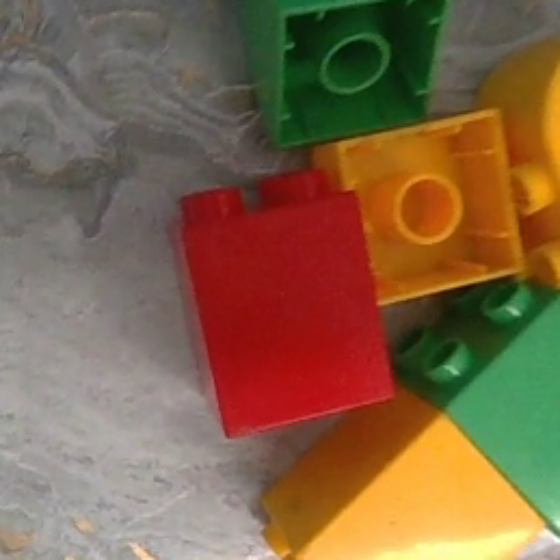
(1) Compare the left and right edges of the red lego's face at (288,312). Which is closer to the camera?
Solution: left
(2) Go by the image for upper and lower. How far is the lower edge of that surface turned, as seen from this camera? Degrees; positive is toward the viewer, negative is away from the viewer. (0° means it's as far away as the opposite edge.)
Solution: -7
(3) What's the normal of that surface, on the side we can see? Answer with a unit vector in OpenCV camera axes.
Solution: [0.20, 0.09, -0.98]
